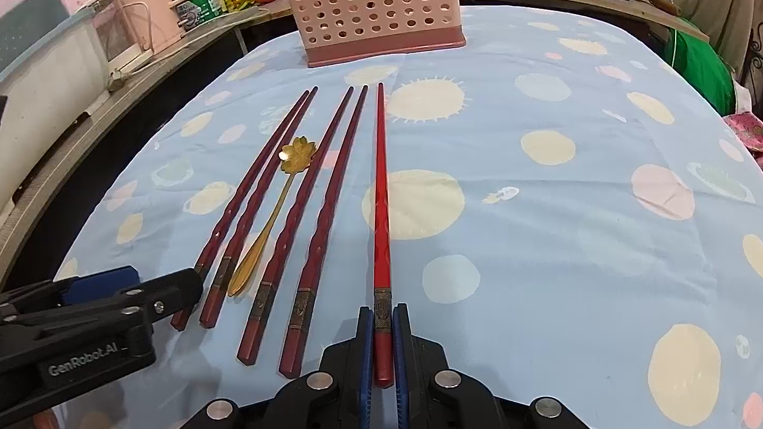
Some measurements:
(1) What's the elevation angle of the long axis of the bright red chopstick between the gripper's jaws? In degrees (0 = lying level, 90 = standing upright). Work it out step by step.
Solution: Ends: lower 383,388; upper 380,83
Axis, upper to lower (right, down, forward): (0.01, 0.72, -0.70)
Up: (-0.19, -0.66, -0.72)
Result: 2°.
